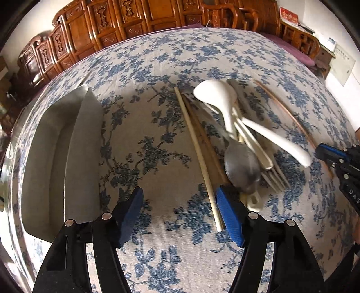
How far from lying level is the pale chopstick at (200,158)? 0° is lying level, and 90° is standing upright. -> 1°.
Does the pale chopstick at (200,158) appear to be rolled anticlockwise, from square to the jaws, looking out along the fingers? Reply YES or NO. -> YES
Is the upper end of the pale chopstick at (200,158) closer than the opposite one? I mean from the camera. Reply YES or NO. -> NO
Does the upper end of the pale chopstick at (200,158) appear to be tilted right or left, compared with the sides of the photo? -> Left.
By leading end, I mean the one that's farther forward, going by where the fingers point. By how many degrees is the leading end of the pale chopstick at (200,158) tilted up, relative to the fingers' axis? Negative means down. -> 48
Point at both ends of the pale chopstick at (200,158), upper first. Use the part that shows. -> (175,86) and (221,231)
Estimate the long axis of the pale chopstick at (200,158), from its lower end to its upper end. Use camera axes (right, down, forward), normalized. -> [-0.22, -0.85, 0.48]
